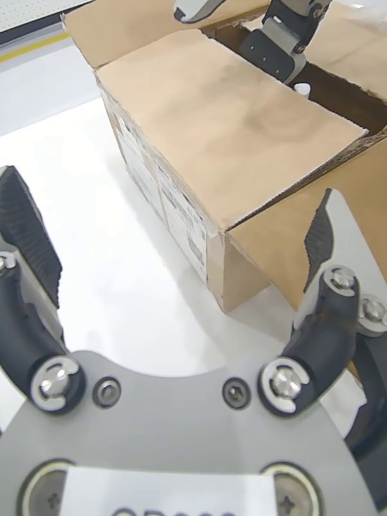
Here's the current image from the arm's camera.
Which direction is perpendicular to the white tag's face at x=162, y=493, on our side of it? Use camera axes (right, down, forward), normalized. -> [0.01, -0.39, -0.92]
